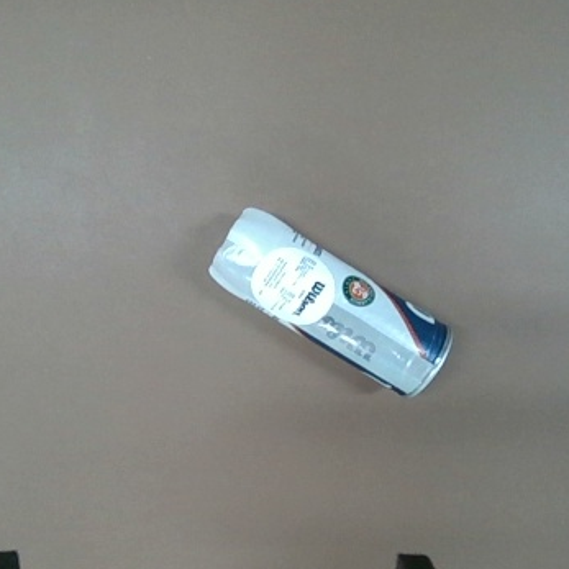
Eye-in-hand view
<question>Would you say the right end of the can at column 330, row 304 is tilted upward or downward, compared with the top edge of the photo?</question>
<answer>down</answer>
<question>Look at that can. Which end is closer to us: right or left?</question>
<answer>left</answer>
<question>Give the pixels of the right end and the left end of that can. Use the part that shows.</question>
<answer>column 438, row 371 and column 225, row 238</answer>
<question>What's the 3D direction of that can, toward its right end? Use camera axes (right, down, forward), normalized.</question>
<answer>(0.85, 0.53, 0.08)</answer>
